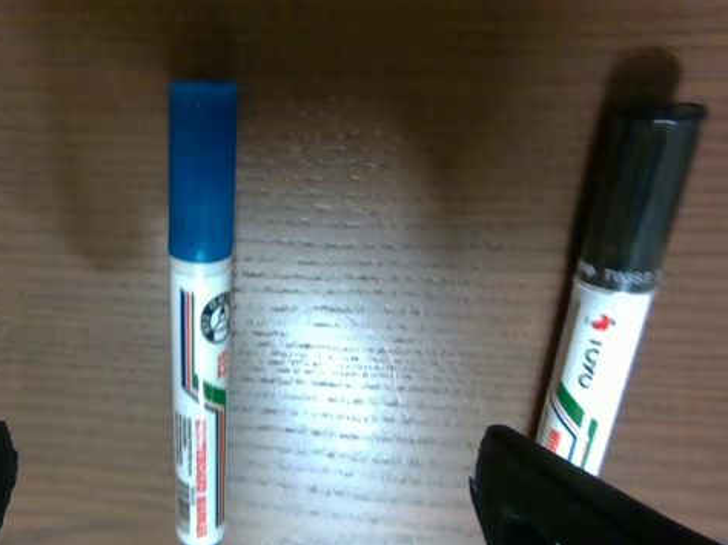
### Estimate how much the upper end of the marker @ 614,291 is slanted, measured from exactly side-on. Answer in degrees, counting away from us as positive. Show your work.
Ends: upper 666,103; lower 566,463
Axis, lower to upper (right, down, forward): [0.06, -0.93, -0.36]
Result: -21

